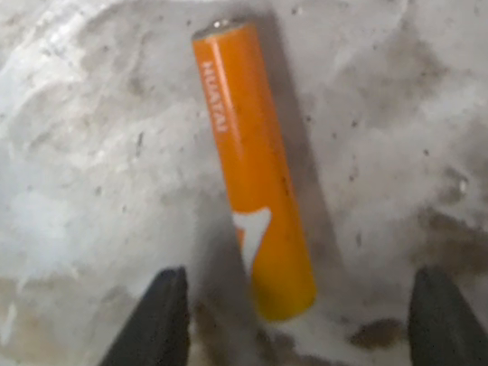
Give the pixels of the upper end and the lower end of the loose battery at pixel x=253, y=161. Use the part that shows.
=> x=220, y=22 and x=290, y=319
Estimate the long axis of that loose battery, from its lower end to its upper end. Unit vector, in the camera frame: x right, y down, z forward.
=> [-0.26, -0.92, -0.29]
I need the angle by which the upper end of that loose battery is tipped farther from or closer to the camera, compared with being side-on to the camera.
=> 16° closer.
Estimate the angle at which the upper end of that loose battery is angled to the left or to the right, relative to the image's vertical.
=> 13° left.
